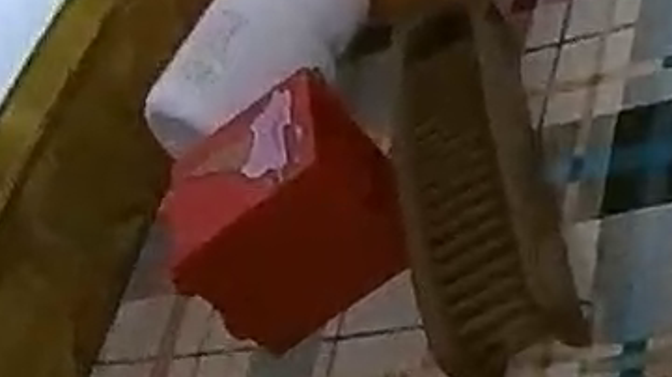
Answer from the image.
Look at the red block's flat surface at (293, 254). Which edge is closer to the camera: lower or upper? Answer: Upper.
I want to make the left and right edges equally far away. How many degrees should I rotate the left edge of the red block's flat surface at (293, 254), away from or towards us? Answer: Turn it away from us by 4°.
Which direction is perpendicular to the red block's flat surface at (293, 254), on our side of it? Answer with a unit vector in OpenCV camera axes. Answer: x=0.07, y=0.61, z=-0.79
